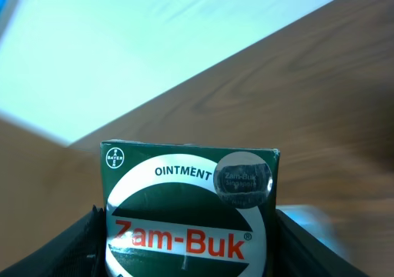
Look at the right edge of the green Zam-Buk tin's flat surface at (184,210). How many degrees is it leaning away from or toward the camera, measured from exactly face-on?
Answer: toward by 10°
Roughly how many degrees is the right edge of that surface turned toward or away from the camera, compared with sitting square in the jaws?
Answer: toward by 9°
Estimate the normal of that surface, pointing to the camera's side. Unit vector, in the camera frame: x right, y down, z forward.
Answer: (-0.13, -0.06, -0.99)
